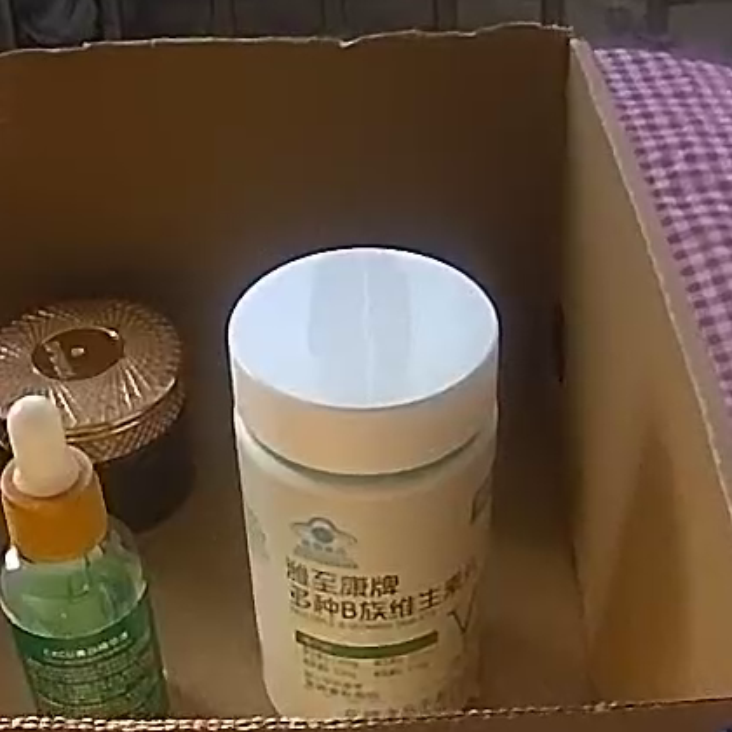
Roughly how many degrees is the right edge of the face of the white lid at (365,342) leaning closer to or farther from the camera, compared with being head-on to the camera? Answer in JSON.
{"direction": "closer", "degrees": 4}
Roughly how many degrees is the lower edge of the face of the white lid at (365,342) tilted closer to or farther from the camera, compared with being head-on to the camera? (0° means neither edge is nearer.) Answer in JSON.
{"direction": "closer", "degrees": 49}
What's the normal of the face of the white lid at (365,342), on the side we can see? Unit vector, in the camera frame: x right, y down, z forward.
(-0.04, -0.74, -0.67)
